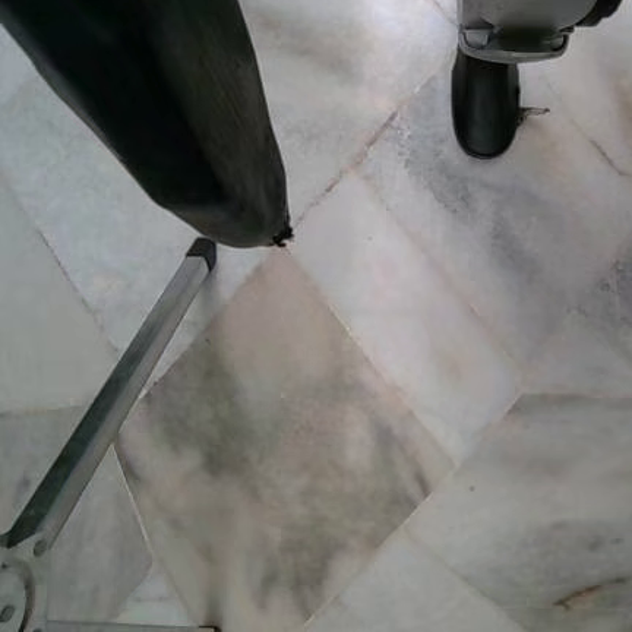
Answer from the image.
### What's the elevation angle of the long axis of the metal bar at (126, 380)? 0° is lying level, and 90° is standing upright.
59°

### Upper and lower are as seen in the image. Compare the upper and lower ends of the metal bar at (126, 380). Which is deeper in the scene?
upper

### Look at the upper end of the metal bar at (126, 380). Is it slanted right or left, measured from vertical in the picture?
right

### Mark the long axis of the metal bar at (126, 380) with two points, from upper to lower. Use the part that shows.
(210, 241) and (23, 550)

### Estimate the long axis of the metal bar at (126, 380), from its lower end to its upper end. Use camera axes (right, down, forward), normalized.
(0.15, -0.61, 0.78)

